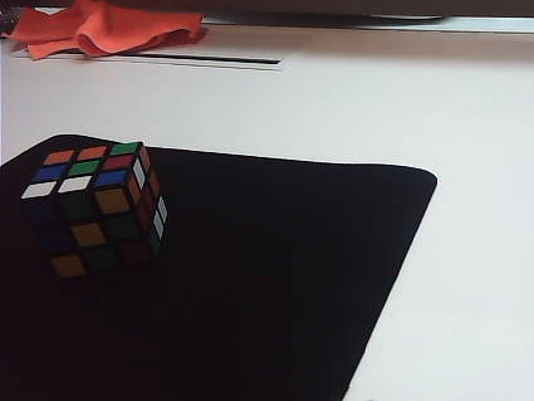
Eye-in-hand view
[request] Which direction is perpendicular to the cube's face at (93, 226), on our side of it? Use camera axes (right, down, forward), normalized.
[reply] [0.03, 0.54, -0.84]
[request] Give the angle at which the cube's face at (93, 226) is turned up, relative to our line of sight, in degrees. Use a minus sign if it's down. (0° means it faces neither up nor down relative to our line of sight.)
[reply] -36
